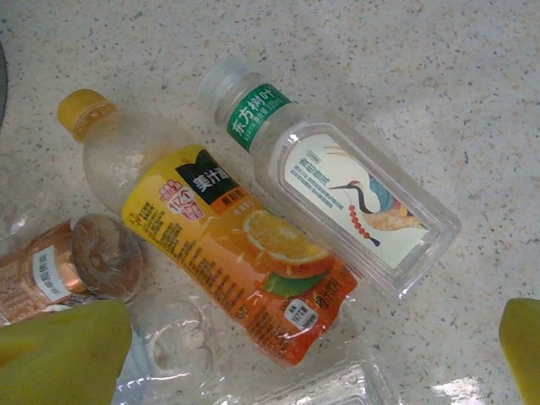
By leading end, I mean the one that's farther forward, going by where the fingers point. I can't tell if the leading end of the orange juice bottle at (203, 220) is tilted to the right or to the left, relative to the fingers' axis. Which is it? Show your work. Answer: Ends: left (68, 96); right (326, 331)
Axis, right to left (right, down, forward): (-0.74, -0.64, 0.20)
Fingers: (0.09, -0.50, 0.86)
Result: to the left
